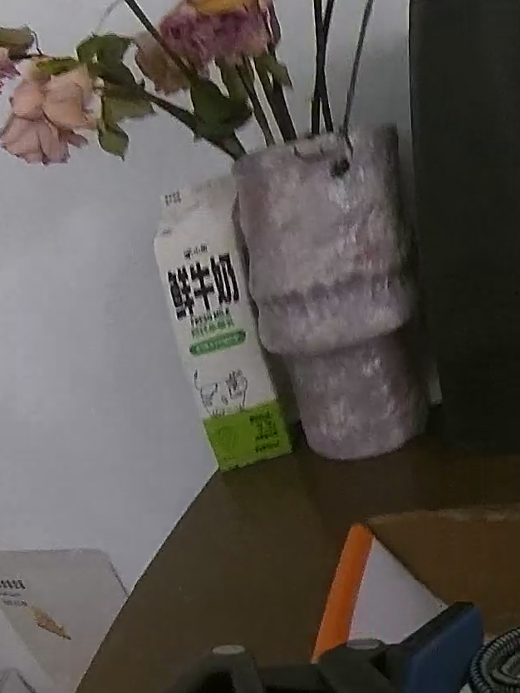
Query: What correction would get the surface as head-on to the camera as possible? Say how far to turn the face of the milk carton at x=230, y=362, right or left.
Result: turn it right by 15°
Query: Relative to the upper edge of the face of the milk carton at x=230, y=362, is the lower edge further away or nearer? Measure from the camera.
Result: further away
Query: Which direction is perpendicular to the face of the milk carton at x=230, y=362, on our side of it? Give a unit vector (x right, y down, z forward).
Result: (-0.21, 0.28, -0.94)
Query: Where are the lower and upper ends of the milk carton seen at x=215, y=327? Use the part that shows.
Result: x=261, y=464 and x=182, y=187
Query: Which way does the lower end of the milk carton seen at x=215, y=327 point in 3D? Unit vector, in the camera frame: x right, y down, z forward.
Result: (0.31, 0.93, 0.20)
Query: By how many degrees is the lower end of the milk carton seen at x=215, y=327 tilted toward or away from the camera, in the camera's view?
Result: away by 9°
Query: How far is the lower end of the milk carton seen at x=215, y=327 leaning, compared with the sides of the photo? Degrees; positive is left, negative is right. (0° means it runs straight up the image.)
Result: -16
